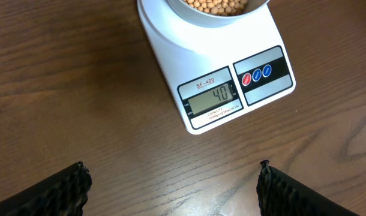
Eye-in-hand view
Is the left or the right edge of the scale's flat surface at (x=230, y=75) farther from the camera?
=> The right edge.
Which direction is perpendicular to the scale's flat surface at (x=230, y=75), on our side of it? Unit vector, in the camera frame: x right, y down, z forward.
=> x=0.20, y=0.03, z=-0.98
